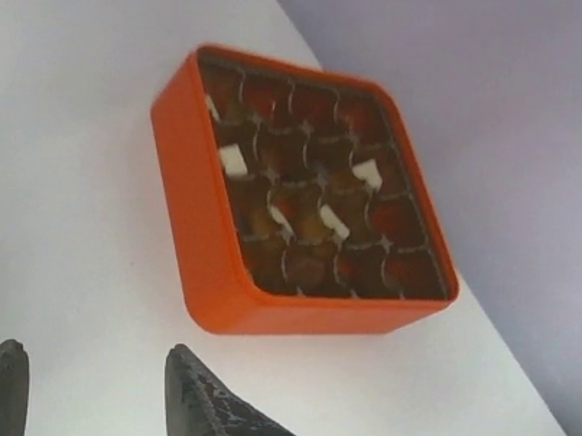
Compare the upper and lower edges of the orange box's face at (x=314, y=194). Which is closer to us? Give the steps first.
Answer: Normal (right, down, forward): x=0.59, y=-0.47, z=-0.65
Result: Lower.
